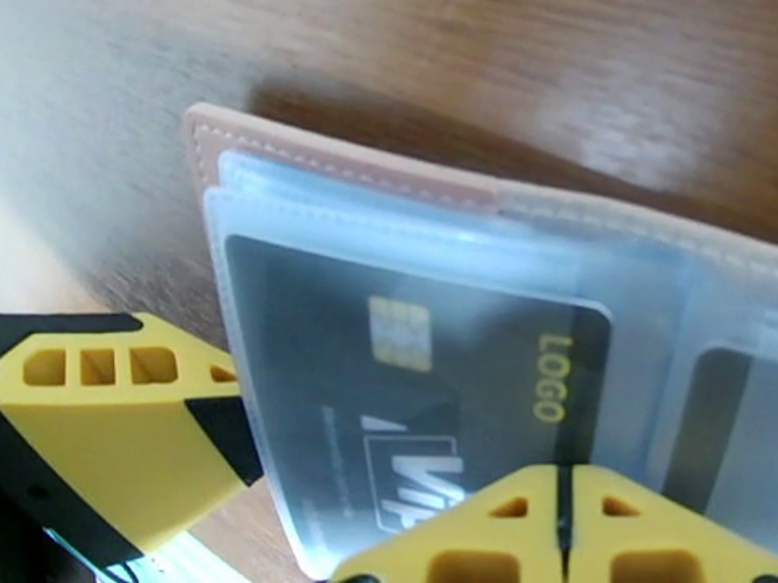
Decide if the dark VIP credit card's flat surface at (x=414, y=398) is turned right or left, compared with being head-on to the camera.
left
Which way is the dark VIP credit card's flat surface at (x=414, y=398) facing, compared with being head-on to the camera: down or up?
down
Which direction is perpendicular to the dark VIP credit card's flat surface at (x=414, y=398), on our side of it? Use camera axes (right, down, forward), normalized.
(-0.45, 0.44, -0.77)
